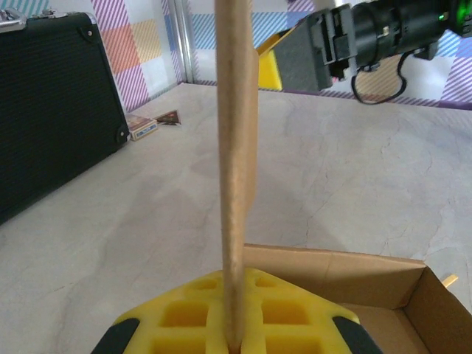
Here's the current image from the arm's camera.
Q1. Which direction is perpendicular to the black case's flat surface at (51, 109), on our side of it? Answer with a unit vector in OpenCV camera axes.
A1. [0.89, 0.26, -0.39]

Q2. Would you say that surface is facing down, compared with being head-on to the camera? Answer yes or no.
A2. yes

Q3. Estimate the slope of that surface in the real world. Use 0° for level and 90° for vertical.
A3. 87 degrees

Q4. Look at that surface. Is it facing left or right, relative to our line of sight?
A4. right

